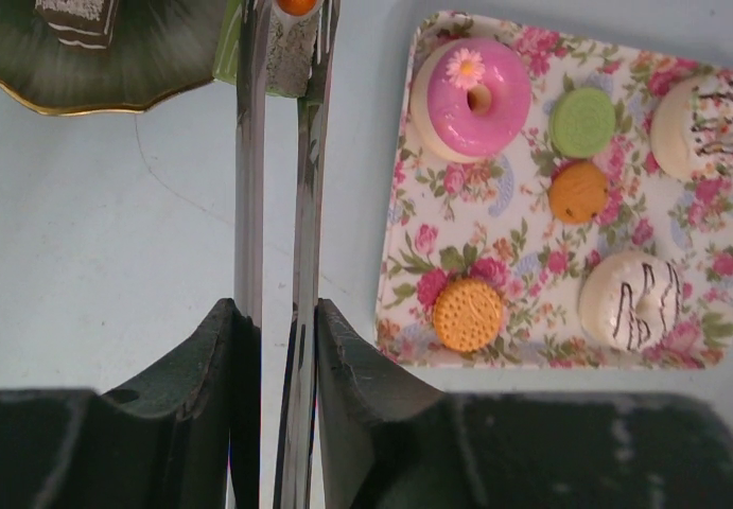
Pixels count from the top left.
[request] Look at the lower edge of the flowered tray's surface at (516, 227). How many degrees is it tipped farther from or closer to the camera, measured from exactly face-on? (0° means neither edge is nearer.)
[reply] 8 degrees farther.
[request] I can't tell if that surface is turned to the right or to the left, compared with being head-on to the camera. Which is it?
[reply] Right.
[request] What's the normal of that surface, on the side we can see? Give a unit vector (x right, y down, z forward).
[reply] (0.37, 0.16, -0.91)
